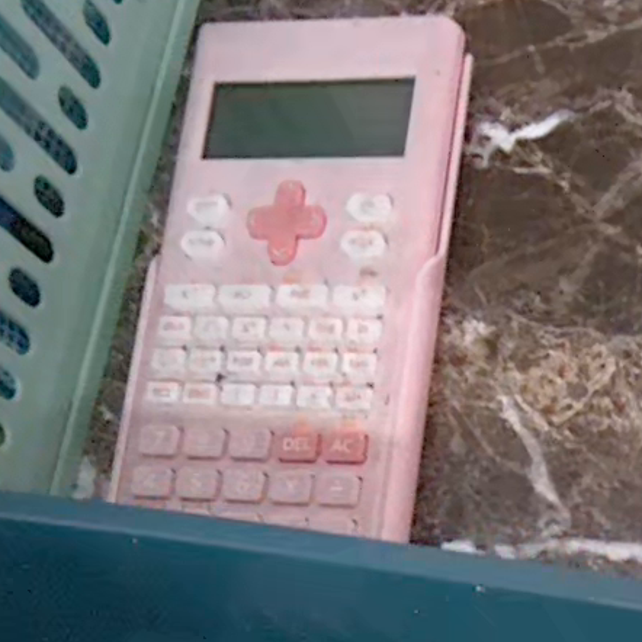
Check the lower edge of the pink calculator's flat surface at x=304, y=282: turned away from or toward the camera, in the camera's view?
toward

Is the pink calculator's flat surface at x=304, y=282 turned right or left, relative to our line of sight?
left

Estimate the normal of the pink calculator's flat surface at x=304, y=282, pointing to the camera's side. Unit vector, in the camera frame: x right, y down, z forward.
x=-0.44, y=-0.51, z=-0.74

